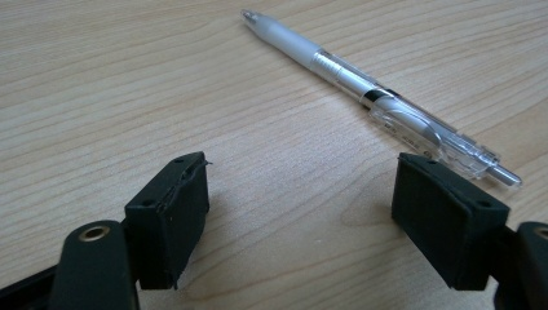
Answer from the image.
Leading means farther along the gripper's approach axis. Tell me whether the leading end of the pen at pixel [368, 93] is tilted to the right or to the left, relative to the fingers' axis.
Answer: to the left
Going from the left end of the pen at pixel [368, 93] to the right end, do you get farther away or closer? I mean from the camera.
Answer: closer
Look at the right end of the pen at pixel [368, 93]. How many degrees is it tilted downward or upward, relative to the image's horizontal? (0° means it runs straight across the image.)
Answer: downward by 34°
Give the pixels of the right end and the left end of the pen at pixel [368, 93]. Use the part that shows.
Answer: [513, 191] and [242, 11]
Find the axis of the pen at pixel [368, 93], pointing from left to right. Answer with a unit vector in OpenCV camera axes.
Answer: (0.71, 0.62, -0.33)
